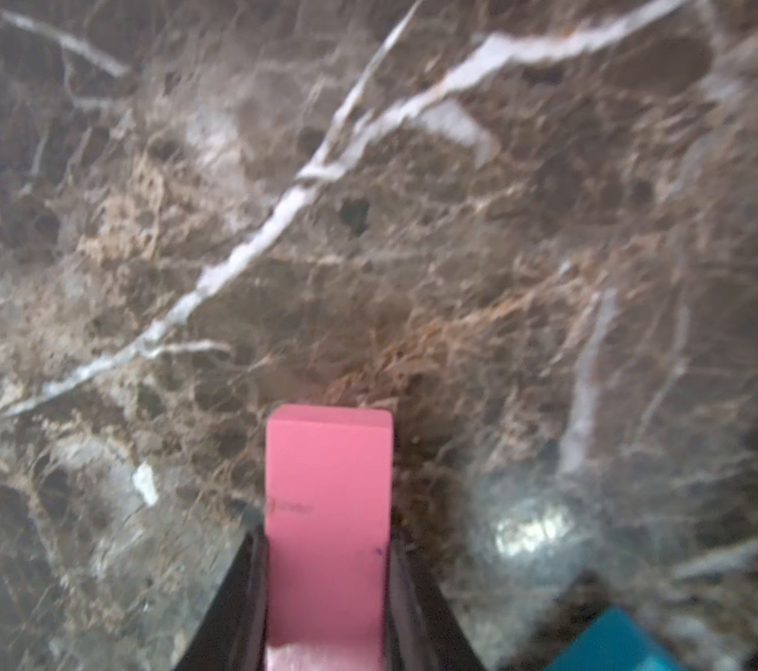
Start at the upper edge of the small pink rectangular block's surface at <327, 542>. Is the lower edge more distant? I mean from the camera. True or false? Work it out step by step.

Normal (right, down, forward): x=0.03, y=0.08, z=-1.00
Result: True.

